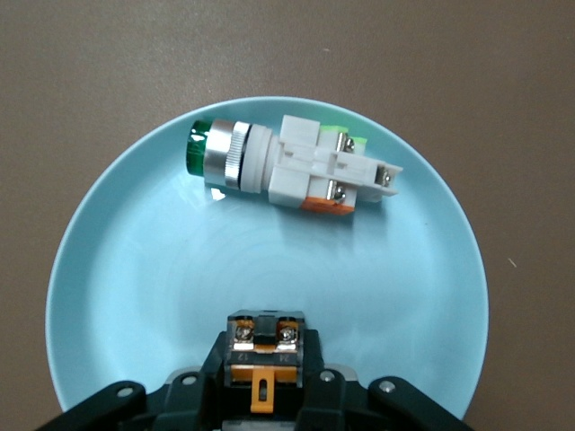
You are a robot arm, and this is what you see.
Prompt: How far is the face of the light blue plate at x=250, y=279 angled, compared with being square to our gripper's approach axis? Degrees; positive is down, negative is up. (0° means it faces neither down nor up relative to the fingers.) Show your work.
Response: Normal (right, down, forward): (0.05, -0.04, -1.00)
Fingers: (0.01, -0.08, 1.00)
Result: -7

